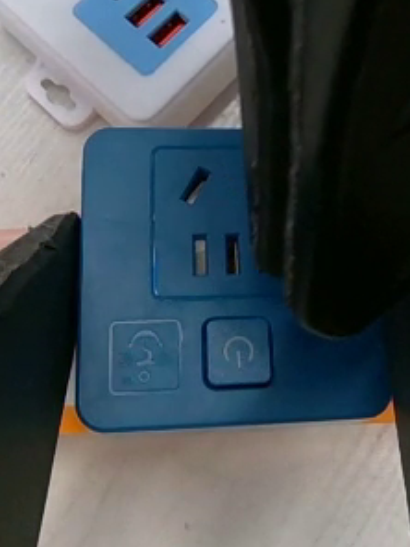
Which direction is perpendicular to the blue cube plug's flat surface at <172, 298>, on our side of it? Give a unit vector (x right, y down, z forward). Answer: x=0.05, y=-0.20, z=-0.98
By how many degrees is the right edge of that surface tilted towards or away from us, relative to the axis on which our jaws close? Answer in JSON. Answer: {"direction": "away", "degrees": 8}
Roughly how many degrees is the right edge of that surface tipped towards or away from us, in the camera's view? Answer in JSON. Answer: {"direction": "away", "degrees": 1}
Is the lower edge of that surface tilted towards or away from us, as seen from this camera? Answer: Towards
